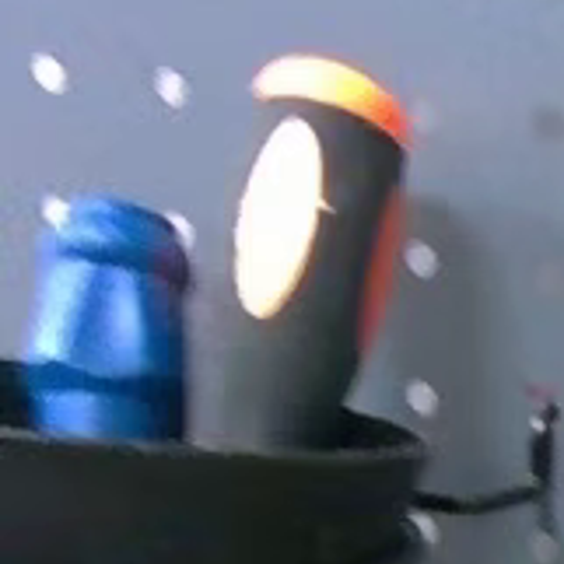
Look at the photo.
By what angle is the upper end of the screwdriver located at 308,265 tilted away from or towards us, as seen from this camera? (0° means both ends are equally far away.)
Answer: Away by 21 degrees
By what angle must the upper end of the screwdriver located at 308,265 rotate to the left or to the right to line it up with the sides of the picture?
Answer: Turn it left by 9 degrees
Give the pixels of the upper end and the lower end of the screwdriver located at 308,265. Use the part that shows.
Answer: 340,63 and 277,459
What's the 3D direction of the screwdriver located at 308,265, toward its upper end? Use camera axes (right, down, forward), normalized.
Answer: (0.19, -0.92, 0.34)
